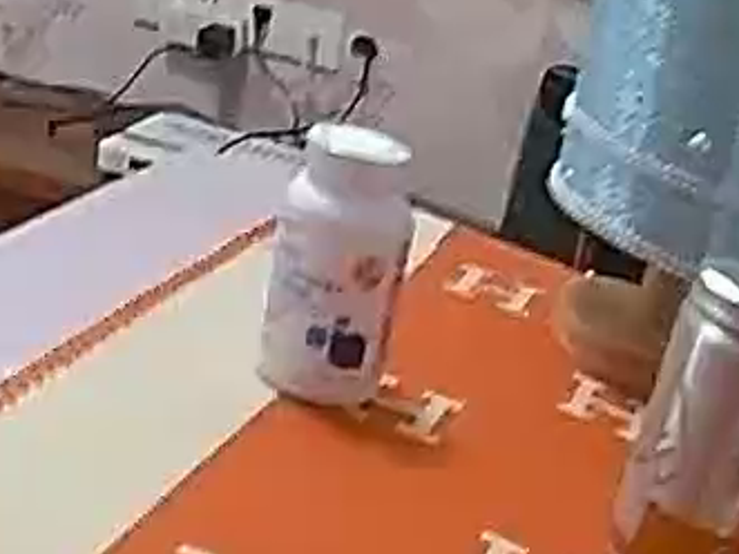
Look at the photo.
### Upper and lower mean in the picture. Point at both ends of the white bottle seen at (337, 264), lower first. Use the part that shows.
(311, 401) and (358, 126)

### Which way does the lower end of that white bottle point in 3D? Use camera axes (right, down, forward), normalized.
(-0.21, 0.95, 0.24)

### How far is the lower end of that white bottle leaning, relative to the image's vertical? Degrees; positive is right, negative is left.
-10

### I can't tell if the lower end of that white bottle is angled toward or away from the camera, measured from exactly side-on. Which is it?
Away

